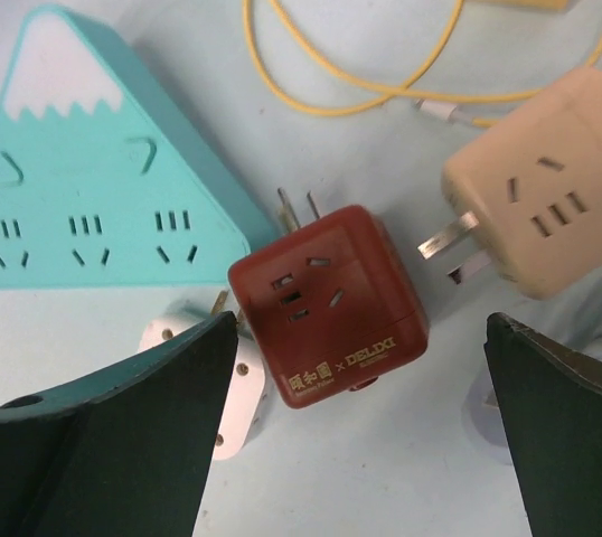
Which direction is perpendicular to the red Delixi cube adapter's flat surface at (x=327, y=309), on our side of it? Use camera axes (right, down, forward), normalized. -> x=-0.28, y=0.00, z=-0.96
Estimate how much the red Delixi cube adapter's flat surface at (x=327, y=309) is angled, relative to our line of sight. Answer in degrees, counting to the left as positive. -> 13
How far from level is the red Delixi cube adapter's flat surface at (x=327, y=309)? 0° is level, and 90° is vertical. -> 2°
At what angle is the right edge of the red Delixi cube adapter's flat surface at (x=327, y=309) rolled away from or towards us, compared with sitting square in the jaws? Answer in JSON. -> {"direction": "towards", "degrees": 8}
